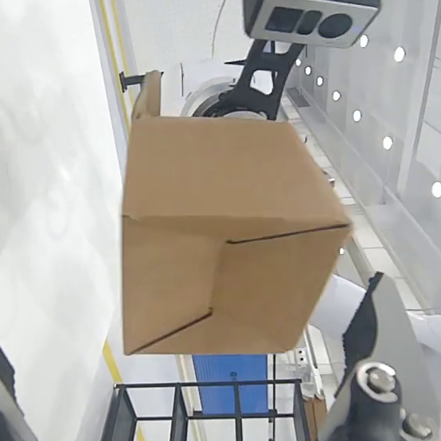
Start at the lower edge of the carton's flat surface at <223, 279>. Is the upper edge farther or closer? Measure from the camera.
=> closer
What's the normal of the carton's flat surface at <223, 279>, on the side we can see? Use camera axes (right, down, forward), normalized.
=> [0.08, 0.58, -0.81]
